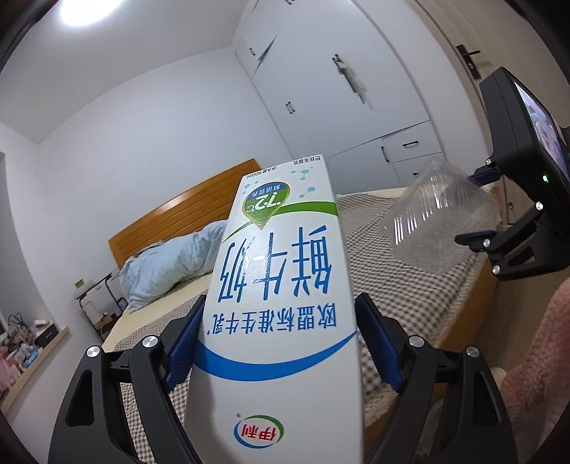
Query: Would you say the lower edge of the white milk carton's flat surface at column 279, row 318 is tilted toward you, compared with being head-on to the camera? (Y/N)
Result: Y
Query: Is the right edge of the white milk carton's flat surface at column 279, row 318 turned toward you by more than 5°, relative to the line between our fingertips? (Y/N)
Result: Y
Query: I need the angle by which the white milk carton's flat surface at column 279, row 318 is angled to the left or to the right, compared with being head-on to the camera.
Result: 19° to the left
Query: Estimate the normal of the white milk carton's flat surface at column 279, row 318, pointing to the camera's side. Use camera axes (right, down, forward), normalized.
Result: x=-0.29, y=-0.67, z=-0.69
